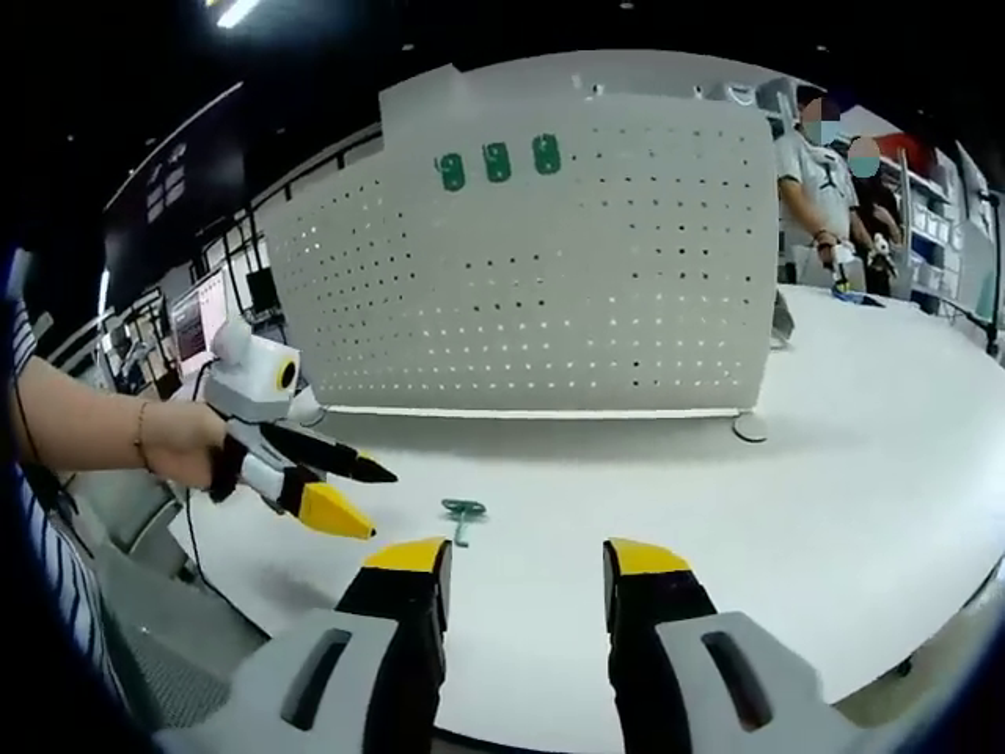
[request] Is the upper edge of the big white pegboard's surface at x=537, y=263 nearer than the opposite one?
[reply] Yes.
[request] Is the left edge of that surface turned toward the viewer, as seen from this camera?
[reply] No.
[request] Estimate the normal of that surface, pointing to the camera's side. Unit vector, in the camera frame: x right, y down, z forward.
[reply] (-0.28, 0.48, -0.83)
